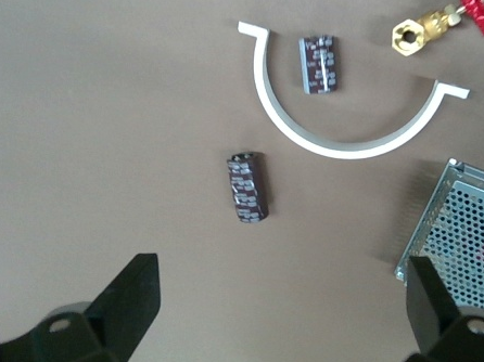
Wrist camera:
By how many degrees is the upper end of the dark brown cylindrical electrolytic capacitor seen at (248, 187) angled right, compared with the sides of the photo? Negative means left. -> -10
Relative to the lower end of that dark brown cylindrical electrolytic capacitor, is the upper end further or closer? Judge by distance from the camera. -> Closer
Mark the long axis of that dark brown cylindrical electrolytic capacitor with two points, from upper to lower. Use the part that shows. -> (242, 152) and (254, 222)
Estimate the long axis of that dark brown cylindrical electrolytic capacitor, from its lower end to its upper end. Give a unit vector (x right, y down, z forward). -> x=-0.18, y=-0.94, z=-0.31
